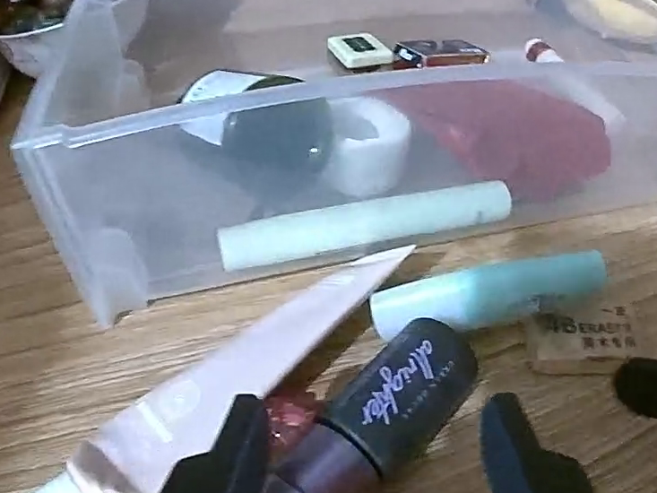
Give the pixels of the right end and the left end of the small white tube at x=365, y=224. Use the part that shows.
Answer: x=511, y=197 and x=220, y=254
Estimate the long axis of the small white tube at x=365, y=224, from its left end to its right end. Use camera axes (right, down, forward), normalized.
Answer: [0.97, -0.20, 0.15]
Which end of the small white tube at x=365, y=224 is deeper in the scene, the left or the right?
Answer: Right.
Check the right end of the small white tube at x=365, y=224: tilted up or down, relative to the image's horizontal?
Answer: Up.
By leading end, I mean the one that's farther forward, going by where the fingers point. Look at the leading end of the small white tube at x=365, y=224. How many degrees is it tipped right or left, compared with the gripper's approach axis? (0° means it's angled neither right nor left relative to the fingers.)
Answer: 74° right.
